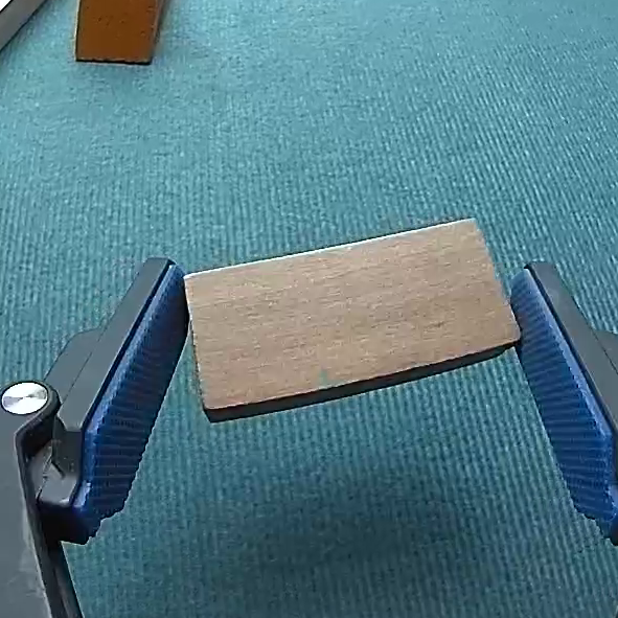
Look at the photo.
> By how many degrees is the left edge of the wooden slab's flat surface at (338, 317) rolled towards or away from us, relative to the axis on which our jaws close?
0°
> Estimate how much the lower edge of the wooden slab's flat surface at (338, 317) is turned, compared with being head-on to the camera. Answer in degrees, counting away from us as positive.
-24
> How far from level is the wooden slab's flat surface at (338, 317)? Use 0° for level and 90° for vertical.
6°
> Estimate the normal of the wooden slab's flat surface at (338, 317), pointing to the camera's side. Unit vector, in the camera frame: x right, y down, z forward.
[-0.04, -0.42, -0.91]
